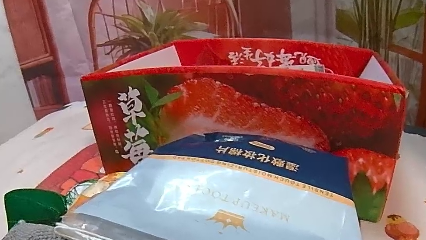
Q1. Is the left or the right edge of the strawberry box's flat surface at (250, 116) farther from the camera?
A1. The left edge.

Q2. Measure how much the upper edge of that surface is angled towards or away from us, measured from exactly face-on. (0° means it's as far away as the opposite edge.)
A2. 21 deg towards us.

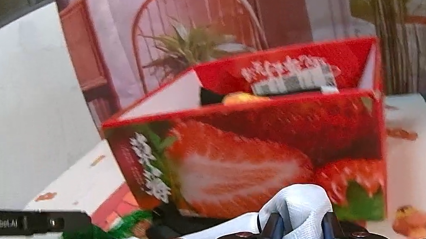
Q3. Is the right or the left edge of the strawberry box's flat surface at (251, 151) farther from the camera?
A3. The left edge.

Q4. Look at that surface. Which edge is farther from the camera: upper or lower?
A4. The lower edge.

